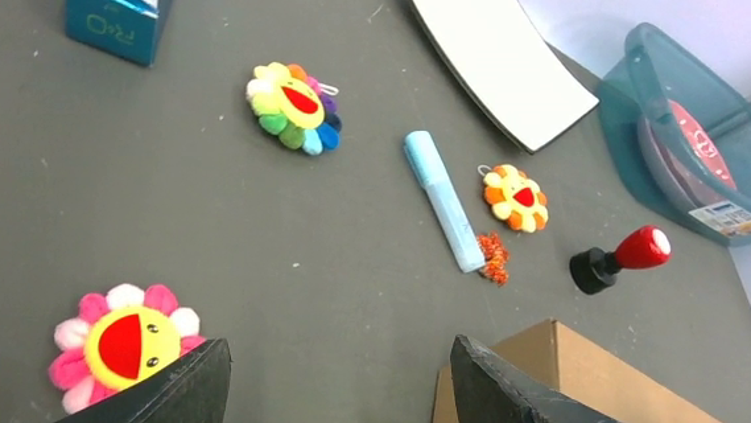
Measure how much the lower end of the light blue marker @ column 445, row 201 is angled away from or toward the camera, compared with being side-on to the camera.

Toward the camera by 11 degrees.

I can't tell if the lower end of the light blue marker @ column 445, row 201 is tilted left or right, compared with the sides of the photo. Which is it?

Right.

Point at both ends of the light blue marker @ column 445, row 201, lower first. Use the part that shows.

column 476, row 269 and column 412, row 132

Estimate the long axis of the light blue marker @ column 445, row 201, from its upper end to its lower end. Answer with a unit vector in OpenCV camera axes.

x=0.40, y=0.89, z=-0.22

